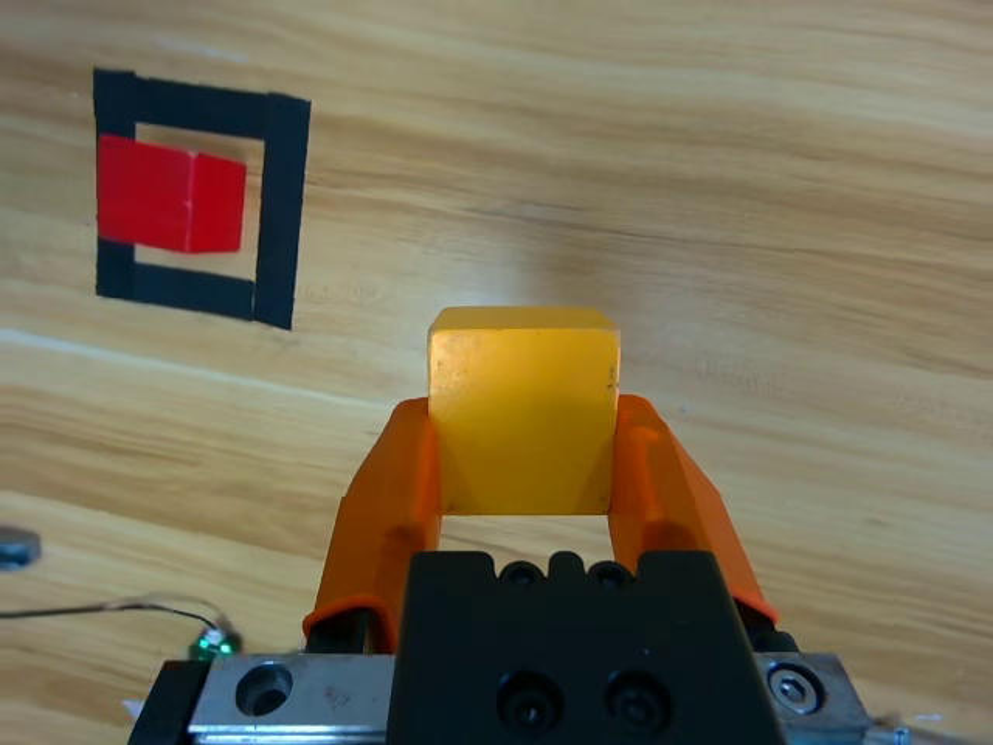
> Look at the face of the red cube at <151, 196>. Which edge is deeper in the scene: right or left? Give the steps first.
Normal (right, down, forward): x=-0.12, y=0.34, z=-0.93
Result: the left edge
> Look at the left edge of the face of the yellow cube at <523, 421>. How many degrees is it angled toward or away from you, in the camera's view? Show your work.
Normal (right, down, forward): x=-0.06, y=0.24, z=-0.97
Result: 1 degree away from me
